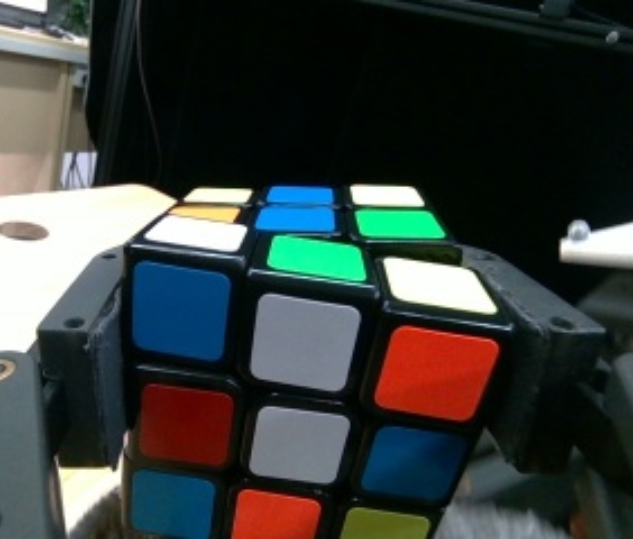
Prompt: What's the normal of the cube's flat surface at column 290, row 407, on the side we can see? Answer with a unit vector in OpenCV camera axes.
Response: [0.02, 0.29, -0.96]

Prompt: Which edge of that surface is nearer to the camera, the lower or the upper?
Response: Upper

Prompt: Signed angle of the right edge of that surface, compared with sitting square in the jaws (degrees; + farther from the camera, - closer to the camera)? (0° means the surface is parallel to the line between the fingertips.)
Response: -7

